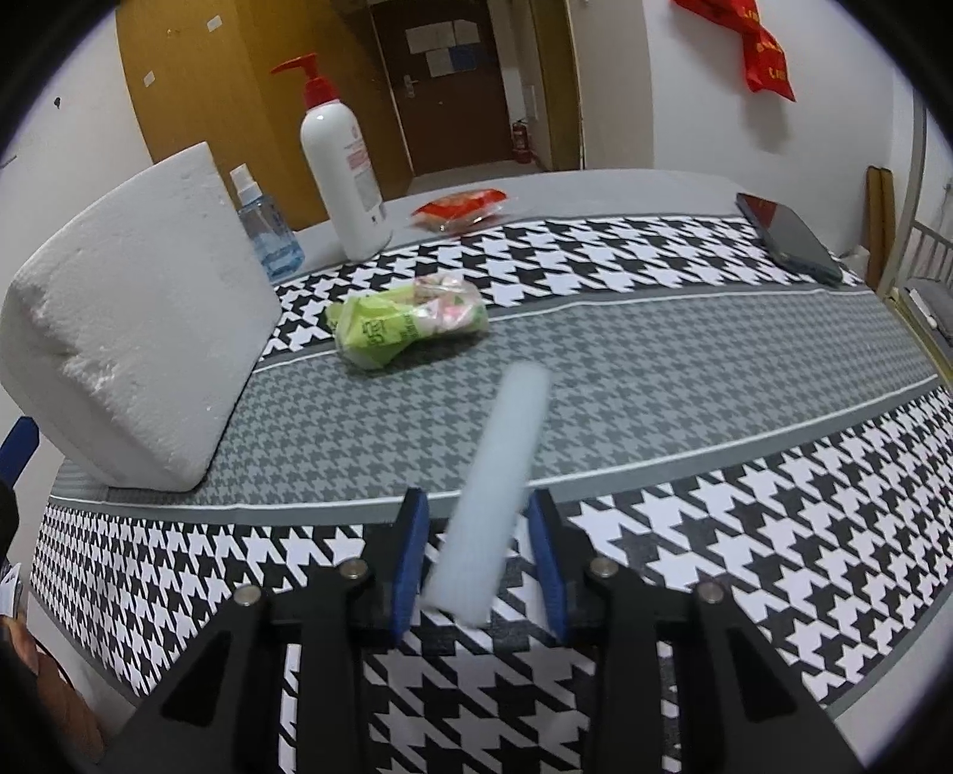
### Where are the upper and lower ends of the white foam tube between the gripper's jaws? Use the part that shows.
<530, 360> and <453, 622>

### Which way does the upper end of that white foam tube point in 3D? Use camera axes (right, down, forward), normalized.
[0.28, -0.75, 0.59]

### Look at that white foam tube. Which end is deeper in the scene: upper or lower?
upper

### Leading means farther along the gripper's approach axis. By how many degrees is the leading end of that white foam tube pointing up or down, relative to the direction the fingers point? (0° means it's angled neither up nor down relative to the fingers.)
40° up

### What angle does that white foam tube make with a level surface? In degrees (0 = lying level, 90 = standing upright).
1°

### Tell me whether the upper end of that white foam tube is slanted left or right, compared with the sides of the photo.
right

